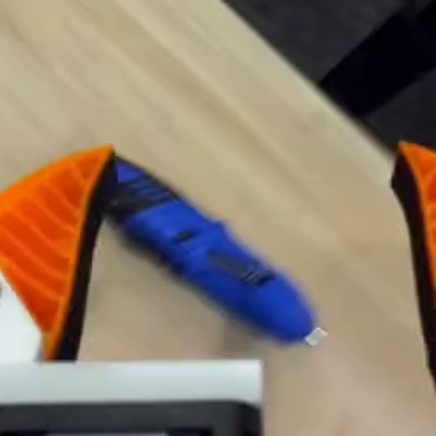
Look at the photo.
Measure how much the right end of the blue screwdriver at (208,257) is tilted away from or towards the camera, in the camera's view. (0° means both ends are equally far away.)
8° away from the camera
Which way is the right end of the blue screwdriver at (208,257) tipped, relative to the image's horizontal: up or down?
down
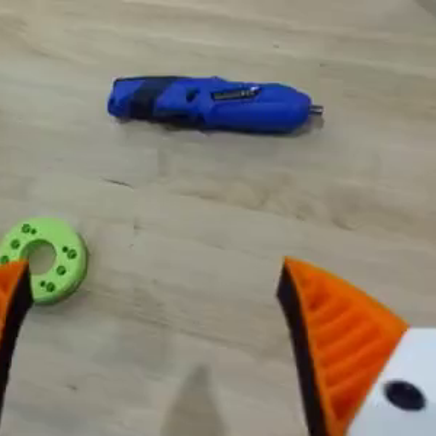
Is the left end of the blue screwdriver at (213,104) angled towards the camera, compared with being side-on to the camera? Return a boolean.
false
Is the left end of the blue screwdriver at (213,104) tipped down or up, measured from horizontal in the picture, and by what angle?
5° up
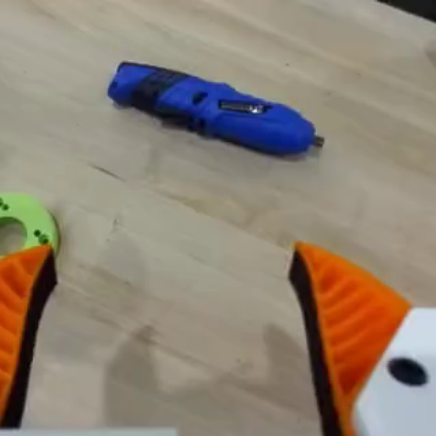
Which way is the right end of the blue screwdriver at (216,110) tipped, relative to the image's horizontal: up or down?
down
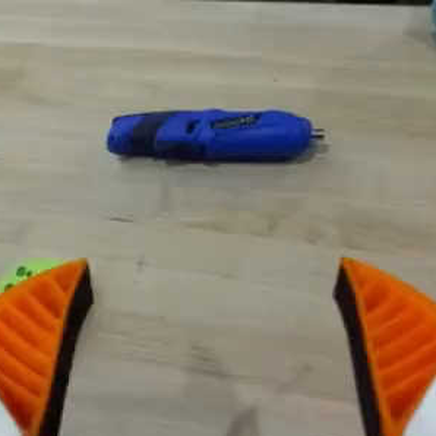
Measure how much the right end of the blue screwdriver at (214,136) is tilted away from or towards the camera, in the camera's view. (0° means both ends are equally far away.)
9° towards the camera
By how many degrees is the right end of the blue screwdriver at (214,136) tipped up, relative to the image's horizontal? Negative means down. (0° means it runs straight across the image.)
-1
